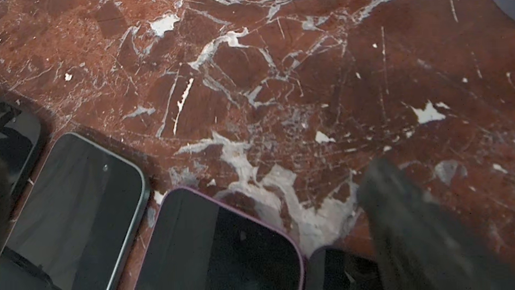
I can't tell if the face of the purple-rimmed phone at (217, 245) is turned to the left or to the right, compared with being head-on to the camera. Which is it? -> left
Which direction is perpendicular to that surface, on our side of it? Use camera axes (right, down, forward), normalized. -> x=-0.22, y=-0.17, z=-0.96
